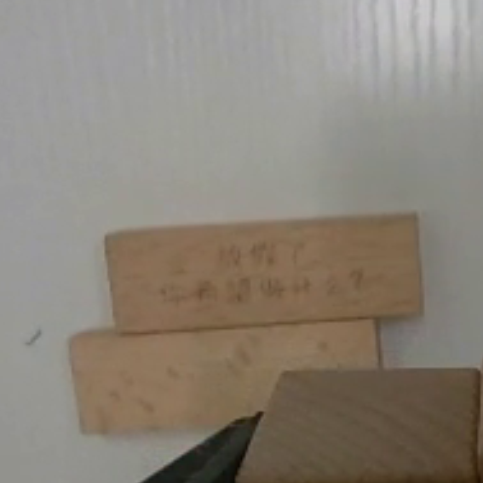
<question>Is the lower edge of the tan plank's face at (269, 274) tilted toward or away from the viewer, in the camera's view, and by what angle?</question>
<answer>5° away</answer>
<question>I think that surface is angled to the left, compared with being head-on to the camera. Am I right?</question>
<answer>yes</answer>
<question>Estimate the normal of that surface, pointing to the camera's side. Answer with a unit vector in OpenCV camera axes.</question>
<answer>[-0.18, 0.06, -0.98]</answer>
